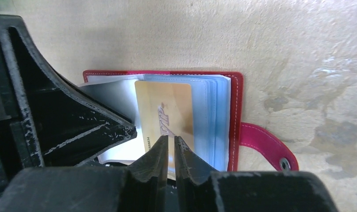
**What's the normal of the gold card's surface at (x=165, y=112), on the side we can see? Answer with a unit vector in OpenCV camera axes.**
[-0.39, 0.32, -0.86]

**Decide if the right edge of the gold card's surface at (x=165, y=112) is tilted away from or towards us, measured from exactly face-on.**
Towards

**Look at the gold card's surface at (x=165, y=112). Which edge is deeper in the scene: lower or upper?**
Lower

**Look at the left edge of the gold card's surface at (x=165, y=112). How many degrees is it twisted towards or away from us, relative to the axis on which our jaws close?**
Away by 25 degrees

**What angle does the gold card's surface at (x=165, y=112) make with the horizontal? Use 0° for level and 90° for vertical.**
2 degrees

